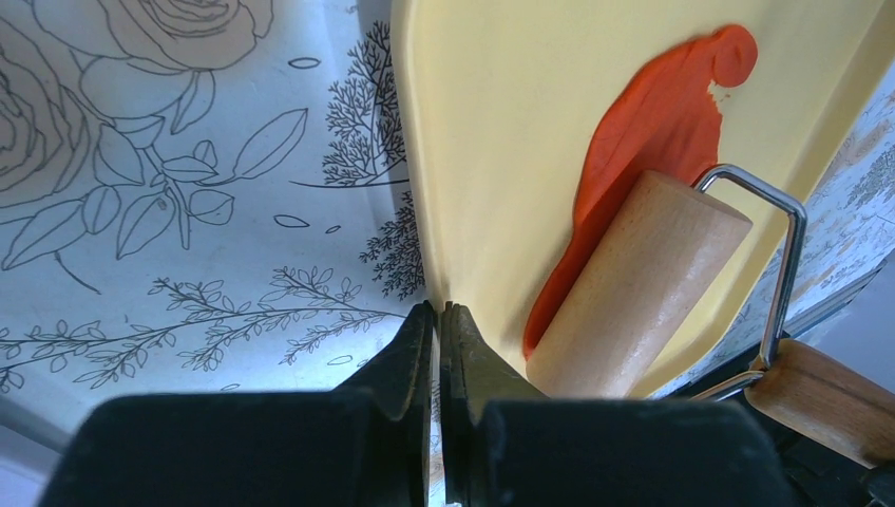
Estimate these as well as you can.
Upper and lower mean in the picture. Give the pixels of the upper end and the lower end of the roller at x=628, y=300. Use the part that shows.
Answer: x=707, y=193 and x=553, y=400
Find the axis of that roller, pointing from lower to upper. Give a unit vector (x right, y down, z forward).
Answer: x=0.45, y=-0.82, z=-0.35
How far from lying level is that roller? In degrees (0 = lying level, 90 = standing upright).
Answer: 2 degrees
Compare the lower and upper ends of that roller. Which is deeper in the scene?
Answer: lower
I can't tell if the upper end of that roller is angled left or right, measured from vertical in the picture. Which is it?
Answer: right
